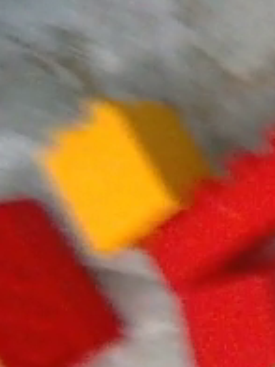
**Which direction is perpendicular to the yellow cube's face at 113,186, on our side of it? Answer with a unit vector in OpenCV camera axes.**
x=-0.58, y=0.08, z=-0.81

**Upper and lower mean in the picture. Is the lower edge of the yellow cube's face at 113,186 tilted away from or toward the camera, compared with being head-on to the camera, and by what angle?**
6 deg away from the camera

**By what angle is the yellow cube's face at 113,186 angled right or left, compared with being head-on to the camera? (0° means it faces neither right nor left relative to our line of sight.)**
37 deg left

